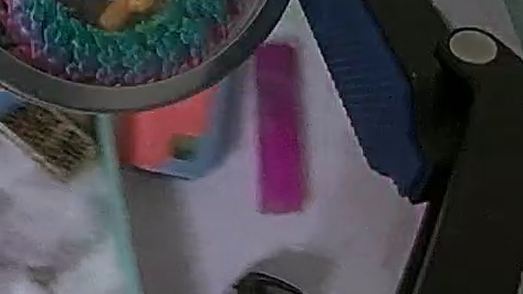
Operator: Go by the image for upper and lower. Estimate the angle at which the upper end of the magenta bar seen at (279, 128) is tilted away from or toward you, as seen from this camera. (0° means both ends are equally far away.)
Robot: 0 degrees
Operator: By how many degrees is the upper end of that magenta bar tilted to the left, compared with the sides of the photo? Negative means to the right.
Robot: 3
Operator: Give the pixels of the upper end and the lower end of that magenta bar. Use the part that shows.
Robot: (273, 41) and (284, 215)
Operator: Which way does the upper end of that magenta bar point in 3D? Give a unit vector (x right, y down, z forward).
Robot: [-0.08, -1.00, -0.02]
